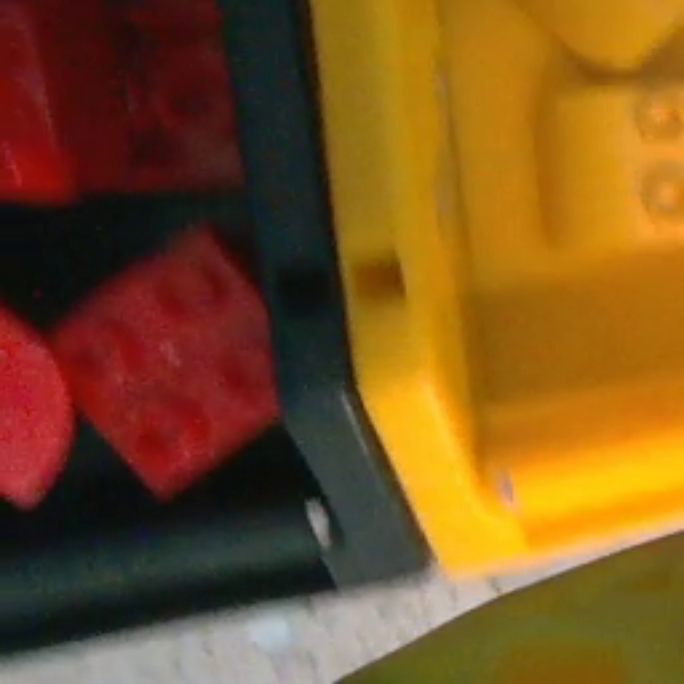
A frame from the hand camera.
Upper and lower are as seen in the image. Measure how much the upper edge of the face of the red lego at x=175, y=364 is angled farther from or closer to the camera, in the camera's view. 6 deg closer
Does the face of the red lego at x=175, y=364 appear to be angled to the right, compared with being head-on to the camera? No
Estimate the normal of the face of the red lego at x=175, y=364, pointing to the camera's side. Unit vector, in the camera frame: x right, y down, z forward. (-0.14, 0.09, -0.99)
